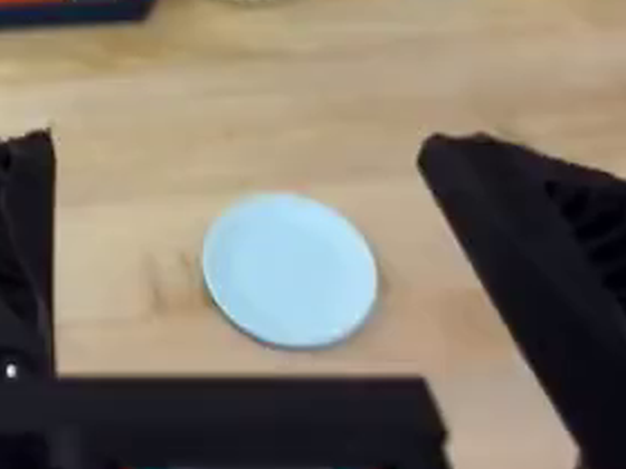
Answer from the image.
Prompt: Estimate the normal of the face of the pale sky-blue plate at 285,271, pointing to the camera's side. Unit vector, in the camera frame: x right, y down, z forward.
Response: x=0.14, y=-0.52, z=-0.84

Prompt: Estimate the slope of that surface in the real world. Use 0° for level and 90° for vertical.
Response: 2 deg

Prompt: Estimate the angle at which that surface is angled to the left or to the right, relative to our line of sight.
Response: 8 deg right

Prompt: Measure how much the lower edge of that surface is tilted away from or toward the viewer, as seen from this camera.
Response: 29 deg toward

